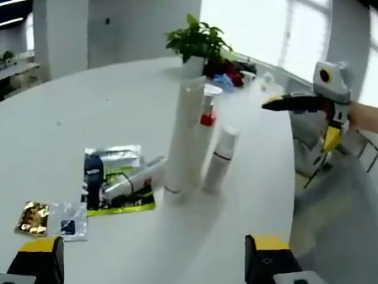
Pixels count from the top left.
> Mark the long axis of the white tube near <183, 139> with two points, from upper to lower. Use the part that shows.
<193, 75> and <171, 203>
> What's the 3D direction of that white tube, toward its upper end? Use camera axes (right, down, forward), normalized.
x=0.17, y=-0.81, z=-0.56
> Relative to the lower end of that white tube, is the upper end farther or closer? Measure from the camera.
closer
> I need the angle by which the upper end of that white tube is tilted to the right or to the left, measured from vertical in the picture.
right by 10 deg
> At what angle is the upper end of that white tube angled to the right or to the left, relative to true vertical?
left by 1 deg
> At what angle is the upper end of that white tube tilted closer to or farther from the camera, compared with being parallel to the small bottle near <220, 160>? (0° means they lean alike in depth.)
closer by 4 deg
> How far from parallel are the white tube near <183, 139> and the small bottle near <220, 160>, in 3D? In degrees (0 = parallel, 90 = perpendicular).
4 deg
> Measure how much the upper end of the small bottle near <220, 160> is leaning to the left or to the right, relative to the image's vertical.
right by 20 deg
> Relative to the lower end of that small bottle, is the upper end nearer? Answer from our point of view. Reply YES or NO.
YES
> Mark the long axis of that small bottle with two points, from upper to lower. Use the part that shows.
<231, 128> and <208, 192>
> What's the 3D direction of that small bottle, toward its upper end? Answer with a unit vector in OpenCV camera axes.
x=0.19, y=-0.85, z=-0.49
